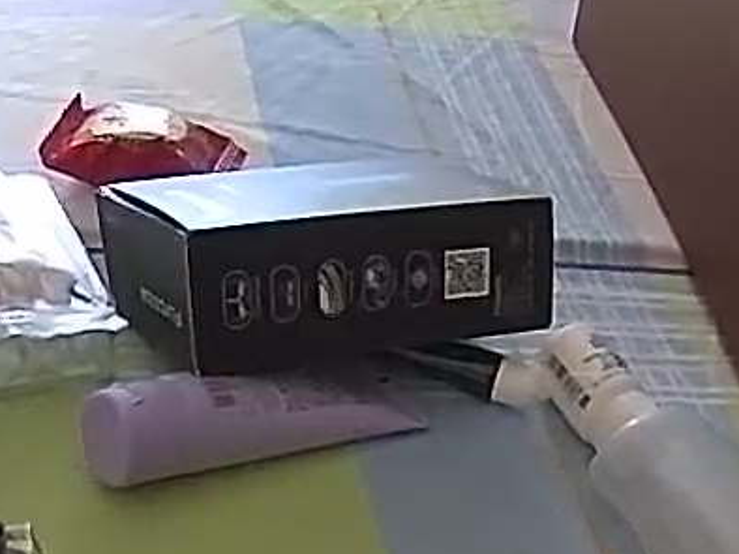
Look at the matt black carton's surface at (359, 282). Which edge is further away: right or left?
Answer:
Right
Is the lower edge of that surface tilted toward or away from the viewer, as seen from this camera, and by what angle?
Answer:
Away by 13°
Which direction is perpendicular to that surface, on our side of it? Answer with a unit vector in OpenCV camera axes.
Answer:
(0.47, 0.20, -0.86)
